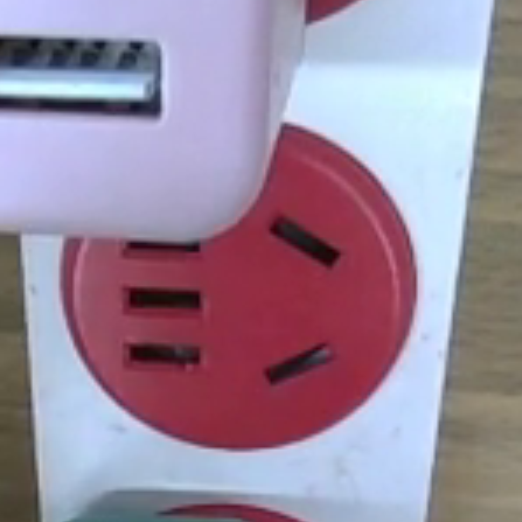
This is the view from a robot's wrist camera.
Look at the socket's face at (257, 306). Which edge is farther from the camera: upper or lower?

Lower

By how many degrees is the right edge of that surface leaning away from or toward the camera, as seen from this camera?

8 degrees toward

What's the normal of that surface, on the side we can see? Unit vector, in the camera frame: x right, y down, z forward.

(-0.12, 0.36, -0.92)

